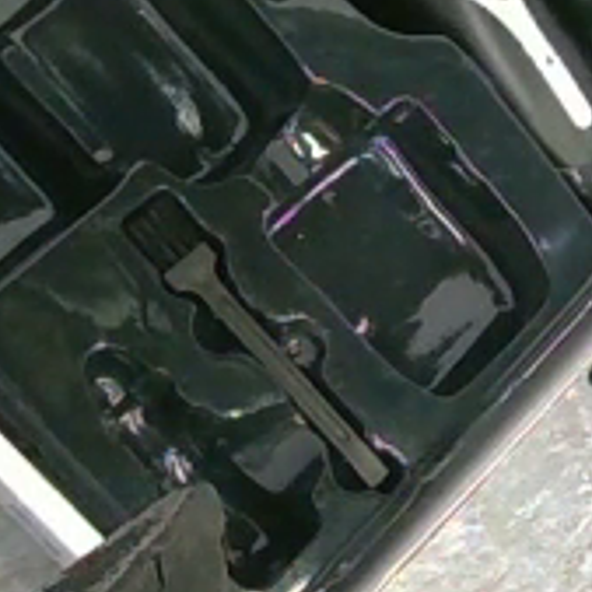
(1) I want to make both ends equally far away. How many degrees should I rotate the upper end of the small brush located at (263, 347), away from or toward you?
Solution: Turn it 4° away from me
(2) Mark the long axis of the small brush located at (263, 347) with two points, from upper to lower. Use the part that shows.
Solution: (140, 207) and (383, 484)
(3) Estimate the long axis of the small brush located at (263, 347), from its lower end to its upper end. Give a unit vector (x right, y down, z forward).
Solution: [-0.65, -0.76, -0.06]
